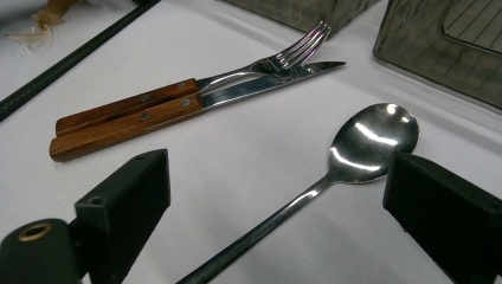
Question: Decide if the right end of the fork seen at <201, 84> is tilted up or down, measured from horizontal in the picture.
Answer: up

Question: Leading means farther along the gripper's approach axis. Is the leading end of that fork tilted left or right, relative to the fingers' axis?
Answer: right

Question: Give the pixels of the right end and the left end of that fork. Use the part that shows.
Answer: <333, 45> and <53, 129>

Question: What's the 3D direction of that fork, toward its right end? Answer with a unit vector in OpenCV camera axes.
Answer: x=0.93, y=-0.33, z=0.18

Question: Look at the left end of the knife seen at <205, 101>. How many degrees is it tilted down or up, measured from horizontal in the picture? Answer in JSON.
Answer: {"direction": "down", "degrees": 17}

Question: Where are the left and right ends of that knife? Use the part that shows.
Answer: <47, 149> and <344, 59>

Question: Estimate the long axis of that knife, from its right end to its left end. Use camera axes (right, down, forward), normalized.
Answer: x=-0.94, y=0.31, z=-0.16

